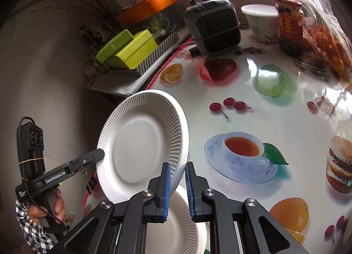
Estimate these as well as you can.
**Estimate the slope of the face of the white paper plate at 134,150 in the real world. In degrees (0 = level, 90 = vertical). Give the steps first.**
Normal (right, down, forward): [-0.48, -0.35, -0.80]
Up: [-0.46, -0.47, -0.76]
Result: 8 deg.

